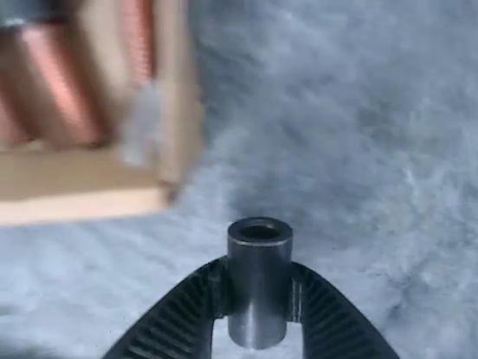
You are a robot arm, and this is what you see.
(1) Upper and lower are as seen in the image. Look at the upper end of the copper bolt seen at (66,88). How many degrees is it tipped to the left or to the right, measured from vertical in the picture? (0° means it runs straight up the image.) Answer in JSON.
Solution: {"direction": "left", "degrees": 24}
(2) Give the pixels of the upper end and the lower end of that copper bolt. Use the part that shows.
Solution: (39,24) and (93,145)
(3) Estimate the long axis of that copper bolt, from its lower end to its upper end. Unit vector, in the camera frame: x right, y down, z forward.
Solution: x=-0.28, y=-0.91, z=-0.29
